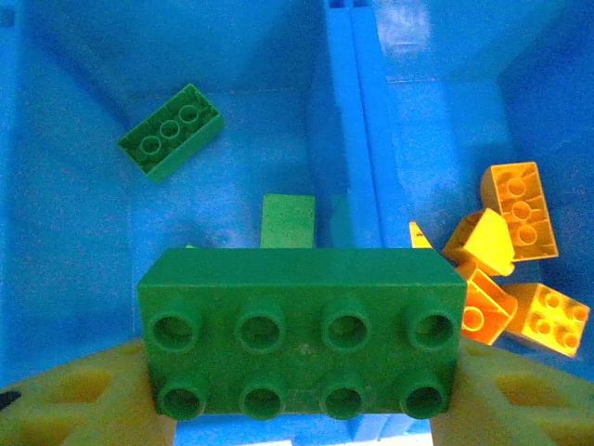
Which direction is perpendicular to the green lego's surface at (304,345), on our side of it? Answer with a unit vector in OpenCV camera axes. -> [0.02, 0.33, -0.95]
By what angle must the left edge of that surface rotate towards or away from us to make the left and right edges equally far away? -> turn it away from us by 3 degrees
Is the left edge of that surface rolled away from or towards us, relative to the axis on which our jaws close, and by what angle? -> towards by 2 degrees
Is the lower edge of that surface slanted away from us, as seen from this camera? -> yes
